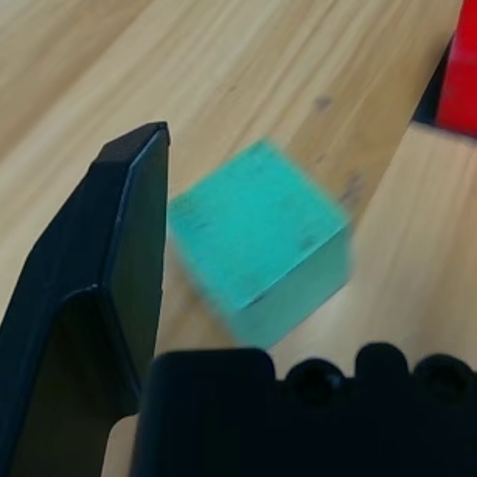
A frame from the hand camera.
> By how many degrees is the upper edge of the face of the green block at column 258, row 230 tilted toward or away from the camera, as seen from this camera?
27 degrees away
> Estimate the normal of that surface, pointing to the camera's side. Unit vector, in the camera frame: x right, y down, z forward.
[-0.14, -0.44, -0.89]
